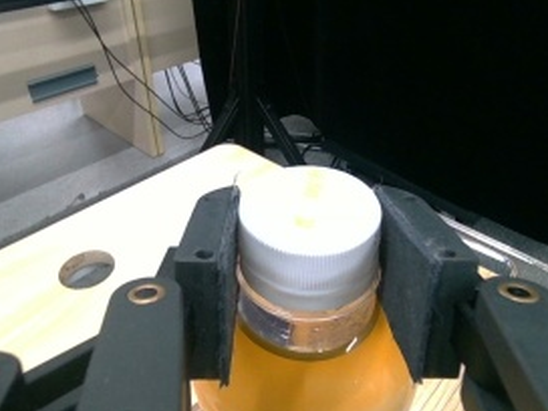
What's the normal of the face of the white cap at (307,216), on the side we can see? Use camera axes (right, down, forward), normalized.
x=0.03, y=-0.80, z=-0.60

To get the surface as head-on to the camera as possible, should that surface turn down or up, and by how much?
turn it down by 52 degrees

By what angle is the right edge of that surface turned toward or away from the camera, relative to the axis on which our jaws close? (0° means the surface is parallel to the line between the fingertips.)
away by 1 degree

